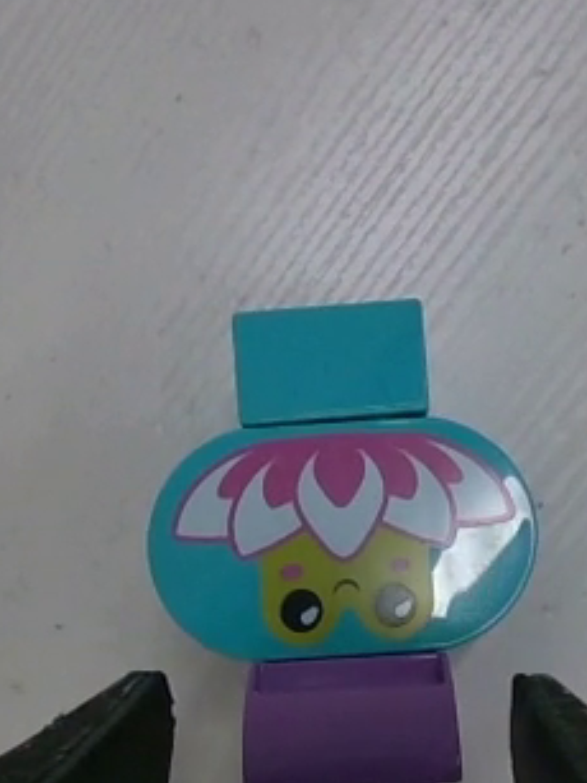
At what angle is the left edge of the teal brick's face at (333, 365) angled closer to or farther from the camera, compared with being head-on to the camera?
Farther from the camera by 2 degrees.
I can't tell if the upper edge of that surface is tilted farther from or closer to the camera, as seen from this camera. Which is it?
Farther from the camera.
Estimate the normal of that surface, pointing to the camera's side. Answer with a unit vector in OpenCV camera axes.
[-0.08, -0.24, -0.97]
